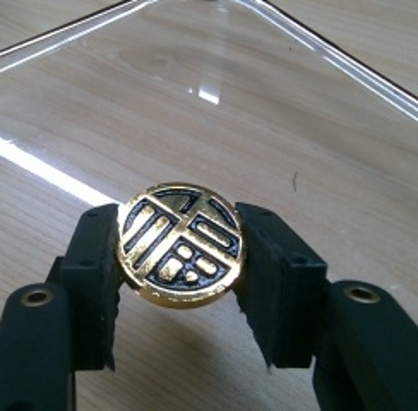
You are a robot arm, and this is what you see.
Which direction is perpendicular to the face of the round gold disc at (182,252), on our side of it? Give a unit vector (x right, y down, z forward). x=0.21, y=-0.60, z=-0.78
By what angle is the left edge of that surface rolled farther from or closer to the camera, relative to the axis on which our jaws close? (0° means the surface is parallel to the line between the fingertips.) closer by 4 deg
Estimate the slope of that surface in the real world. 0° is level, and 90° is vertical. 5 deg
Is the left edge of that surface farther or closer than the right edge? closer
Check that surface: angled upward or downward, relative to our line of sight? up
